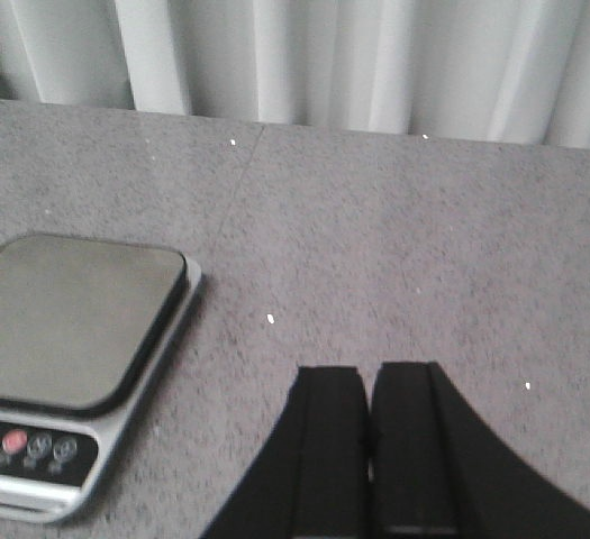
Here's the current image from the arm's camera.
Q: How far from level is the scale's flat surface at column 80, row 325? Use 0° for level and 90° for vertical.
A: 1°.
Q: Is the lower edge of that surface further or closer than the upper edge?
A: Closer.
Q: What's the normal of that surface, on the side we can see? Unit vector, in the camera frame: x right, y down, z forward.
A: (-0.01, -0.72, -0.69)
